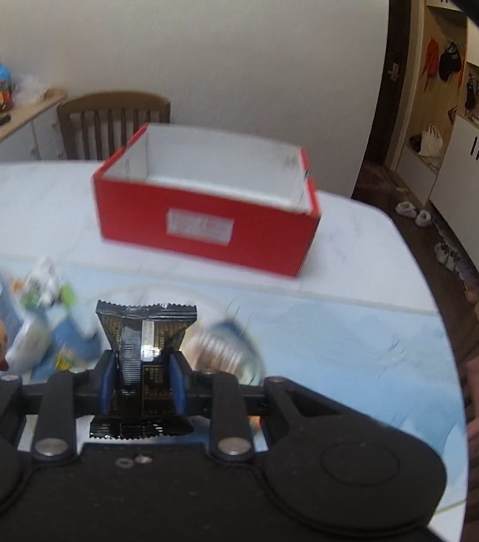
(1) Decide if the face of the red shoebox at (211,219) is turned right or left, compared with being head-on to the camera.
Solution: Left.
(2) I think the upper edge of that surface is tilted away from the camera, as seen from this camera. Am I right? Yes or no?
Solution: No.
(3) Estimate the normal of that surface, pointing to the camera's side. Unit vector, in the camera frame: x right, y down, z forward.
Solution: (-0.14, 0.71, -0.69)
